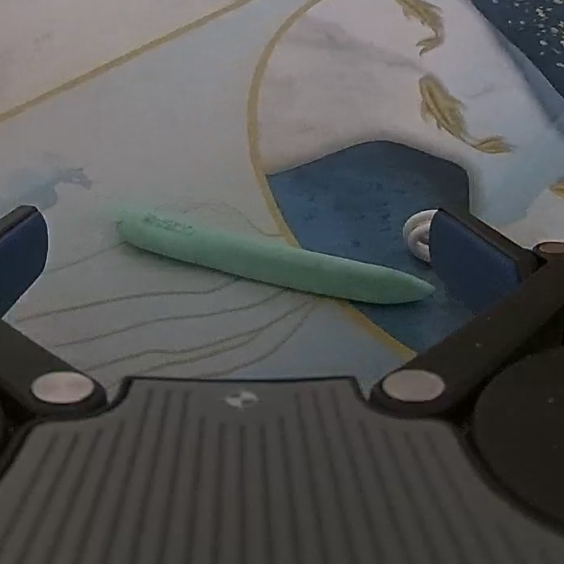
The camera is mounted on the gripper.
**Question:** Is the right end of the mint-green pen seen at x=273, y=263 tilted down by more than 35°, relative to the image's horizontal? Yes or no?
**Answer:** No

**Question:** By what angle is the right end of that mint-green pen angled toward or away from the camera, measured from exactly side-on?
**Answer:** Toward by 6°

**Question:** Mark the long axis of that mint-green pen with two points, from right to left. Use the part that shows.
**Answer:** x=432, y=296 and x=115, y=221

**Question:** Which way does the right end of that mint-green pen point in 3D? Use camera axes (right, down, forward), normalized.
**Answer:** x=0.97, y=0.24, z=-0.07

